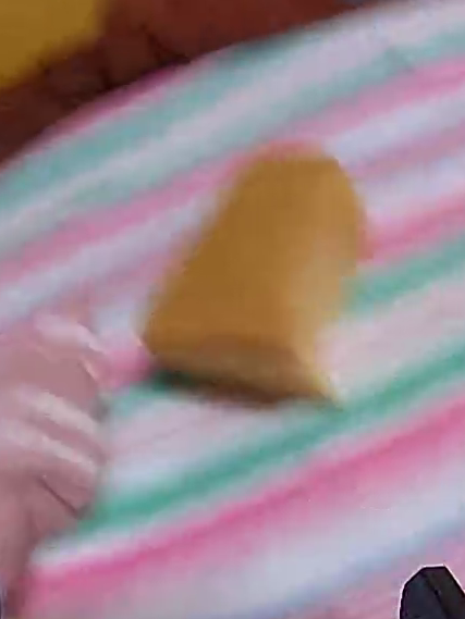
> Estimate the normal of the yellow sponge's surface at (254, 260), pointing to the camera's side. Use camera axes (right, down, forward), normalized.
x=-0.49, y=-0.54, z=-0.68
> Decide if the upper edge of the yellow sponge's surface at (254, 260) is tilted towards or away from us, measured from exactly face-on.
away
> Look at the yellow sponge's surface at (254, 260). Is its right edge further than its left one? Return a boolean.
false
